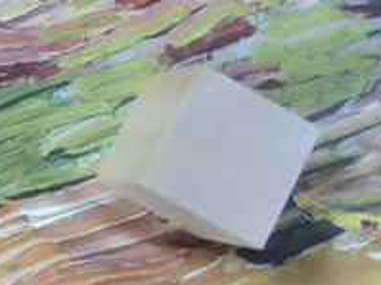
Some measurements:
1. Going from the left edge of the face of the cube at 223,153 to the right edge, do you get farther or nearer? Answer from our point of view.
farther
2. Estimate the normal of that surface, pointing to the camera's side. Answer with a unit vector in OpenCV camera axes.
[0.41, -0.01, -0.91]
